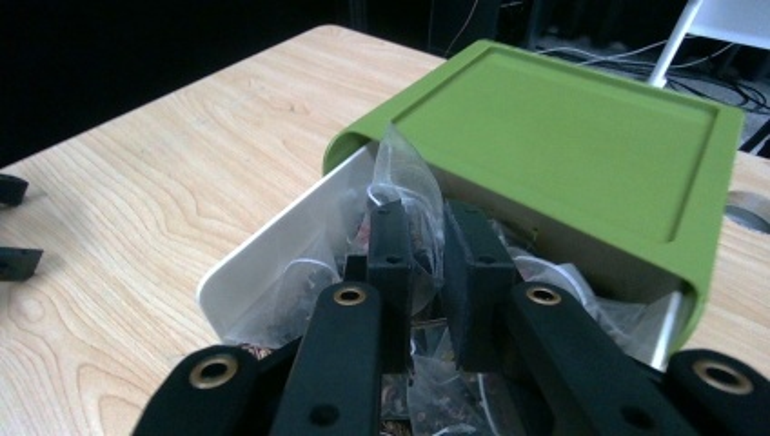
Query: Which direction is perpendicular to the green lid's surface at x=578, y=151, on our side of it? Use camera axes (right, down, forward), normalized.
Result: x=0.00, y=-0.72, z=-0.70
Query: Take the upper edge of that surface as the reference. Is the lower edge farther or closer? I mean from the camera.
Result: Closer.
